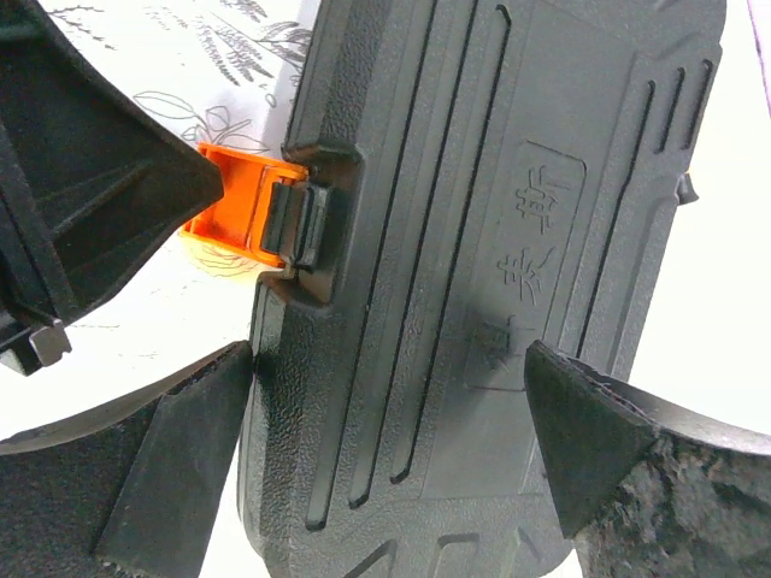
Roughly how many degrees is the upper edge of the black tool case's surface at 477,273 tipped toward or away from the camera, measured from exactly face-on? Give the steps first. Normal (right, down, forward): (0.38, 0.17, -0.91)
Result: 10° toward the camera.
